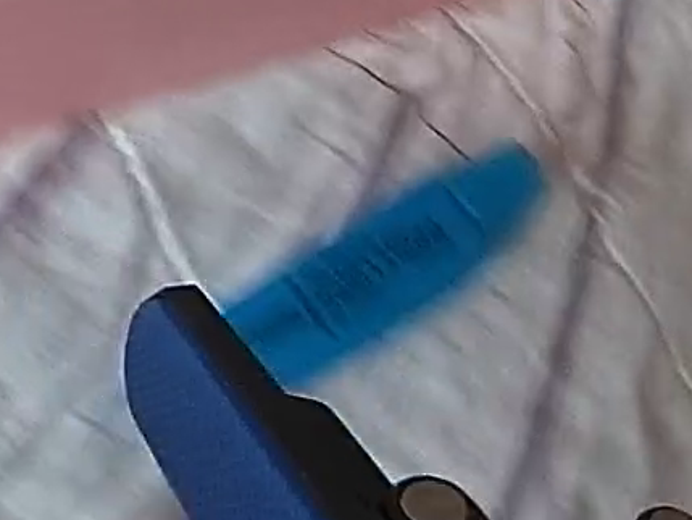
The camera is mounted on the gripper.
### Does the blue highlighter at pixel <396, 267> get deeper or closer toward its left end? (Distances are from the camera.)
Closer.

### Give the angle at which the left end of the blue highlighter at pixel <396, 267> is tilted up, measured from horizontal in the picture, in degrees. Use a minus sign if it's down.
-34

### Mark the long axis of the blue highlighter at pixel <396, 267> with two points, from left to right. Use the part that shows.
<246, 361> and <538, 162>

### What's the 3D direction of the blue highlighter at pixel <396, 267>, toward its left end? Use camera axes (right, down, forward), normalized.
(-0.75, 0.42, -0.51)

